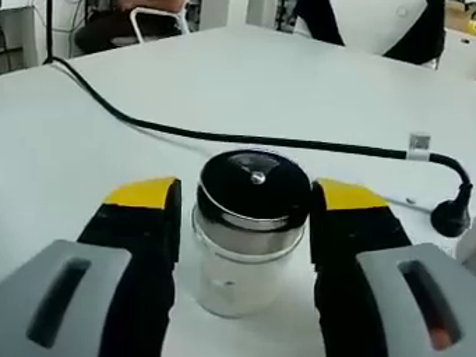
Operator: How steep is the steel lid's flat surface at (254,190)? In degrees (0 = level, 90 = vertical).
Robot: 4 deg
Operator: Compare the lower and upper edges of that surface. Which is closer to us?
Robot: Lower
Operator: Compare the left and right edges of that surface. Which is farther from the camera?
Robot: Right
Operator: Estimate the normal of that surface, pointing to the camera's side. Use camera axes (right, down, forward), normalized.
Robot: (0.11, -0.71, -0.70)
